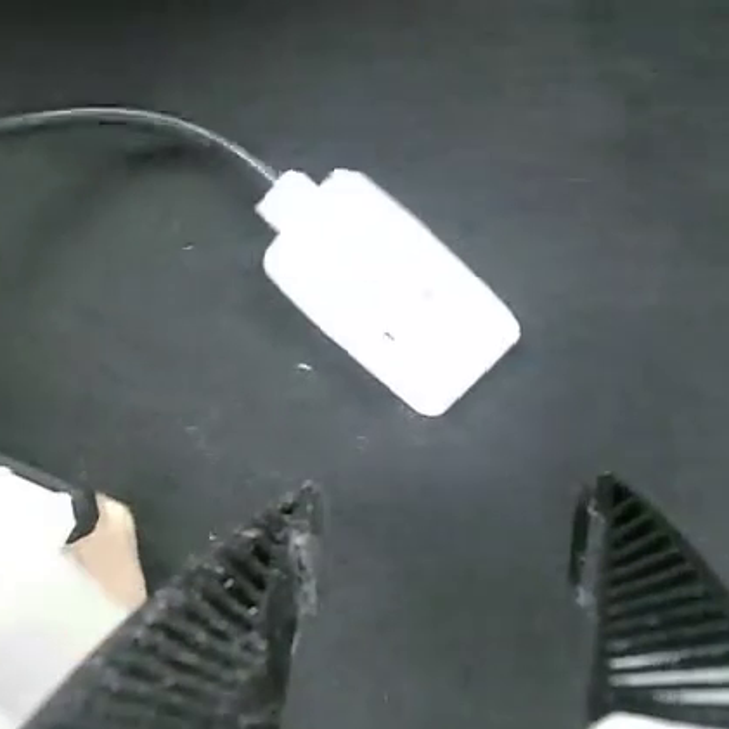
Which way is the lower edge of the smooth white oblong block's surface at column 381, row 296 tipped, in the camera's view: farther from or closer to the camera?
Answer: Farther.
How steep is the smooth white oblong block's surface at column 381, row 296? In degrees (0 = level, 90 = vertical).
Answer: 2°.
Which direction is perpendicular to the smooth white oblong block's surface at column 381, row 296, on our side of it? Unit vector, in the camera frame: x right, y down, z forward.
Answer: (0.01, 0.36, -0.93)
